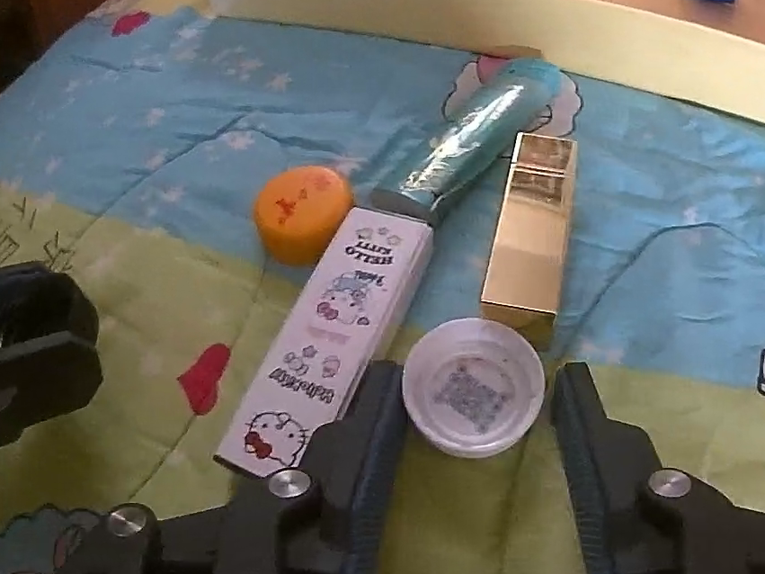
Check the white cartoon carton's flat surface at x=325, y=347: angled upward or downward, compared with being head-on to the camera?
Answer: Upward
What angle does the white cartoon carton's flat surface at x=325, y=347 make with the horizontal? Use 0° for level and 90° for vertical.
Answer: 3 deg
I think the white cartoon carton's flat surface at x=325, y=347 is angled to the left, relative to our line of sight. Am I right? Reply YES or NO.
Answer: YES
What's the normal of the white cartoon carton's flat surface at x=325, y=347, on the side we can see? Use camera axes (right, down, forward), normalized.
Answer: x=-0.18, y=-0.56, z=-0.81
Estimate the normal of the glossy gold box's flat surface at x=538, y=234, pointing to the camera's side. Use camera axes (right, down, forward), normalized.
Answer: x=-0.14, y=-0.55, z=-0.83
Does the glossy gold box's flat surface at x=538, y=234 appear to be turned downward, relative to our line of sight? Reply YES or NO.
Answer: NO
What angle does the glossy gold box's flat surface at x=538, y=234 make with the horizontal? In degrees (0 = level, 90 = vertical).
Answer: 1 deg
